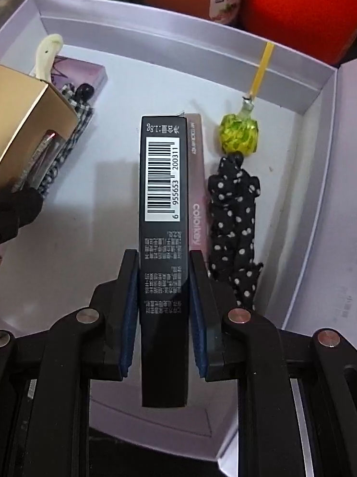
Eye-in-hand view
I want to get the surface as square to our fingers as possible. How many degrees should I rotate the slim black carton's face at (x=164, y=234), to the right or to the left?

Turn it to the right by 3°.

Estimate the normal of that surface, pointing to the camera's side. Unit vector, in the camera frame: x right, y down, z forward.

(0.01, 0.01, -1.00)

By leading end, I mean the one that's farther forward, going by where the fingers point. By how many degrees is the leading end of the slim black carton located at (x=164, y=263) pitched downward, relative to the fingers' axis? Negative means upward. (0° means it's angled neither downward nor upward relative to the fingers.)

-64

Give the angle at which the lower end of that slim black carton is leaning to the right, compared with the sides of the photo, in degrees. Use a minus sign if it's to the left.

1

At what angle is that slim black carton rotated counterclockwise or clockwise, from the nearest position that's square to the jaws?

Counterclockwise by 1°.

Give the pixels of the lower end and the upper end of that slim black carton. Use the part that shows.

(x=166, y=407) and (x=162, y=116)

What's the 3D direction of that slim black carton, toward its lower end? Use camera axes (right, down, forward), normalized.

(0.02, 1.00, 0.00)

